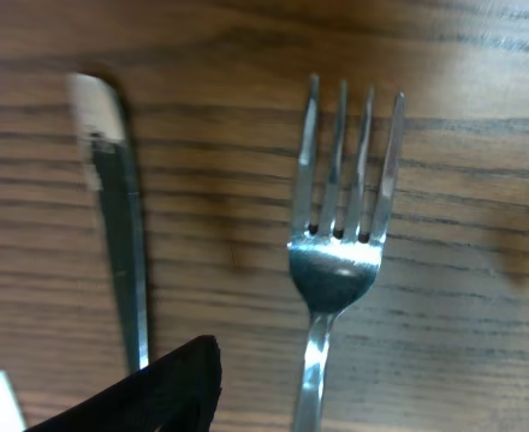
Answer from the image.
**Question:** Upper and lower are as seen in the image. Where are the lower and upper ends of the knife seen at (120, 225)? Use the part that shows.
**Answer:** (143, 369) and (97, 74)

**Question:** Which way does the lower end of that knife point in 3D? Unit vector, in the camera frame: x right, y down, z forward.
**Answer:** [-0.02, 0.90, 0.44]

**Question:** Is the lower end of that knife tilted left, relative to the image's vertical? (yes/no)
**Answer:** no

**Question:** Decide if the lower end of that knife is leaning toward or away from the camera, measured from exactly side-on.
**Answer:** away

